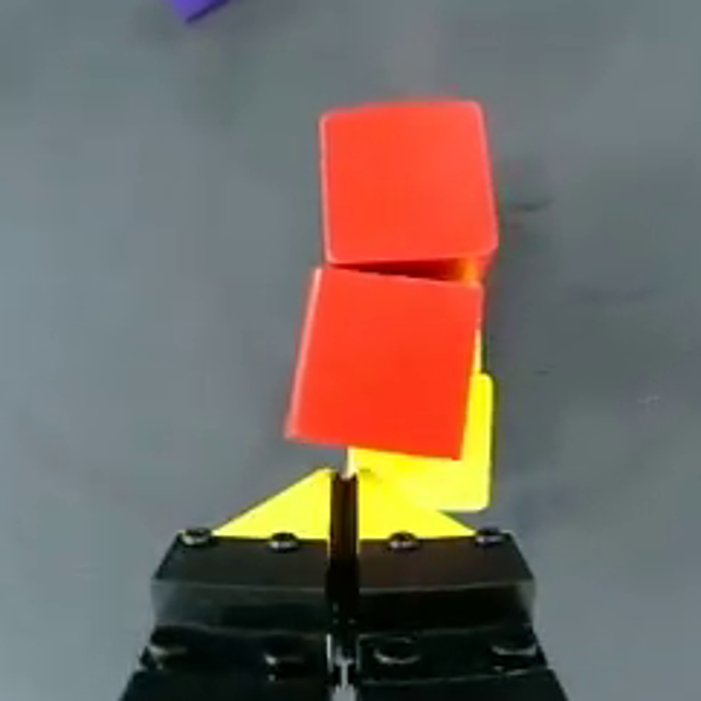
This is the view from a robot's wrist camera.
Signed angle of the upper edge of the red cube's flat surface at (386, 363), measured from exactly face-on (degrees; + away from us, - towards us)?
1
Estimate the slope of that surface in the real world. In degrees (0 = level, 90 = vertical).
3°
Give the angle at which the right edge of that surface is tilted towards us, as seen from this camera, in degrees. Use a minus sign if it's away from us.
1
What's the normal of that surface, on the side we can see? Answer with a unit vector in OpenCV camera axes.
x=-0.08, y=-0.04, z=-1.00
